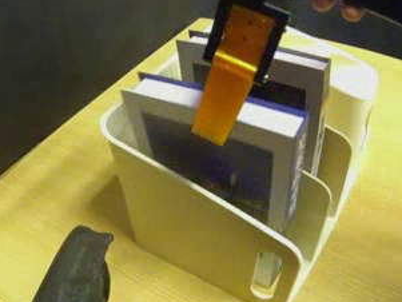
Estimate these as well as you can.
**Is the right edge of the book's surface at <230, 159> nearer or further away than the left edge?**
Nearer.

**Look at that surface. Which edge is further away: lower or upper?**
Lower.

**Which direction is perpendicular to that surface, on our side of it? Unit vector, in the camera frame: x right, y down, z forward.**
(-0.49, 0.60, -0.63)

